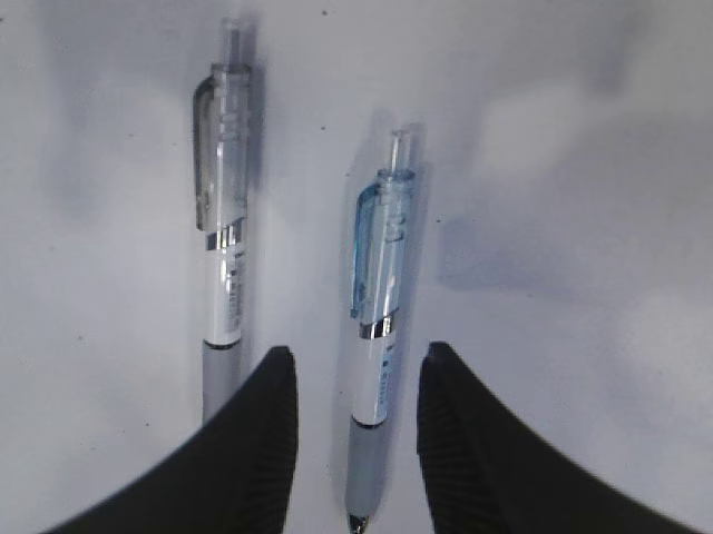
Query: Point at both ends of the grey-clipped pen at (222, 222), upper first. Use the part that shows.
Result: (221, 18) and (222, 419)
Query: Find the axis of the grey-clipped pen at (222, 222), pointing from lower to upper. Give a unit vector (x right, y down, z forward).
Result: [0.08, -0.92, -0.38]
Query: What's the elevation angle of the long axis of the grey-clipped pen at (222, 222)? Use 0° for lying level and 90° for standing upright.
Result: 1 degree
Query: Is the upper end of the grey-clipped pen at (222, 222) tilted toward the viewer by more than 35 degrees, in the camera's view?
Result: nope
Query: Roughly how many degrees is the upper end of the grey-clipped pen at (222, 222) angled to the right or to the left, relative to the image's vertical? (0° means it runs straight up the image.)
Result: 0 degrees
